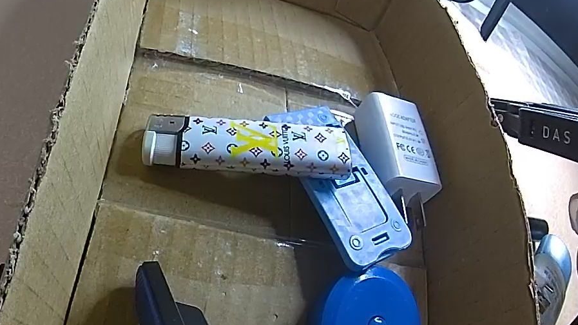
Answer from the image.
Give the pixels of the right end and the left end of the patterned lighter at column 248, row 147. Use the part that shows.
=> column 352, row 156 and column 142, row 139
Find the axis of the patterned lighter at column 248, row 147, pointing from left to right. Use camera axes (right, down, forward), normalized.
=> [0.97, 0.08, 0.21]
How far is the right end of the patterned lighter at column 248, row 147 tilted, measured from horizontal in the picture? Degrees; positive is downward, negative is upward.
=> 5
